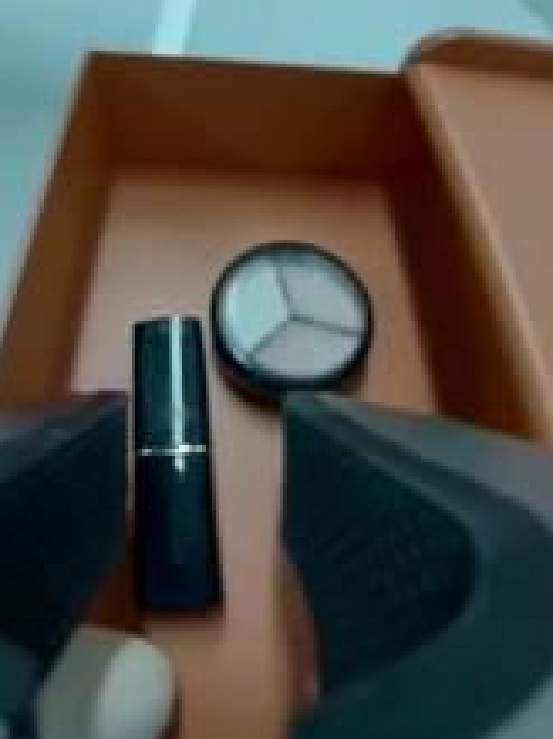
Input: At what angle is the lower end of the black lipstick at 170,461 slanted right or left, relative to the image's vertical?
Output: right by 2 degrees
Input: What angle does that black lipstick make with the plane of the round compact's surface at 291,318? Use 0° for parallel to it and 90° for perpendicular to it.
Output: 1 degree
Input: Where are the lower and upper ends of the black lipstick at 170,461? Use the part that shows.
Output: 176,616 and 167,318
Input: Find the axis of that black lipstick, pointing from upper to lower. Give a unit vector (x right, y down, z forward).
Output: (0.11, 0.97, -0.23)
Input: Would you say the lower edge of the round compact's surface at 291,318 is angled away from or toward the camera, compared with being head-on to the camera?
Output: toward the camera
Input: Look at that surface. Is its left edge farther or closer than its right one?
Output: closer
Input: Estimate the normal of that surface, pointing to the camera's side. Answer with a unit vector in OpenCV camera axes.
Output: (0.16, -0.26, -0.95)
